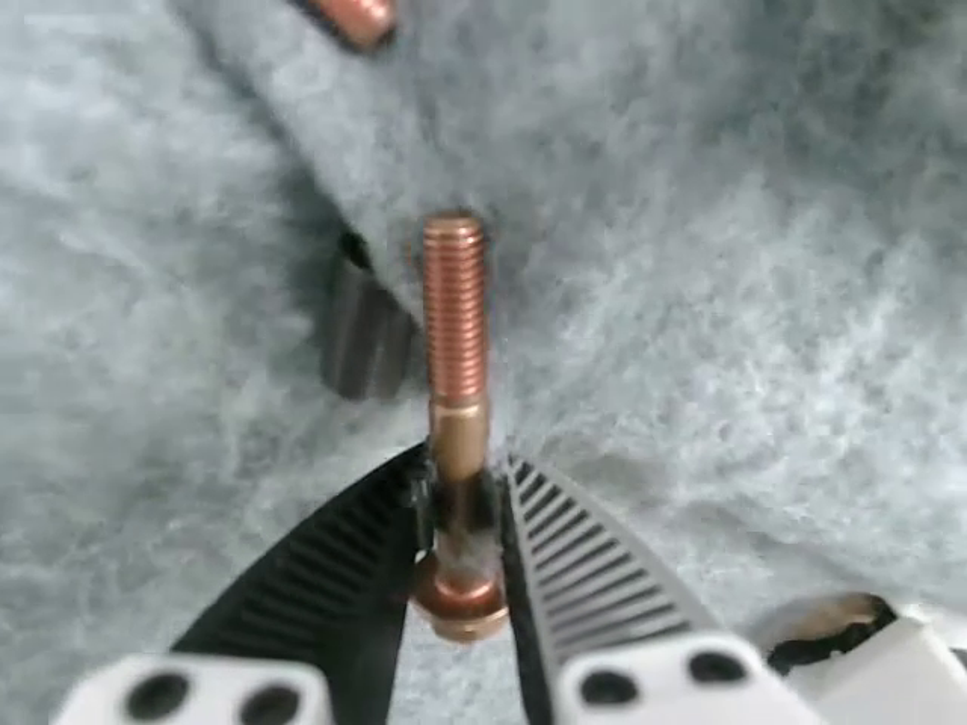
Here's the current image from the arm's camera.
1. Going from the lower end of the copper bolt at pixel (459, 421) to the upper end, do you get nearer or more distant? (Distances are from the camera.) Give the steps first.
Ends: upper (448, 213); lower (470, 641)
Axis, lower to upper (right, down, forward): [-0.04, -0.98, -0.20]
Result: Nearer.
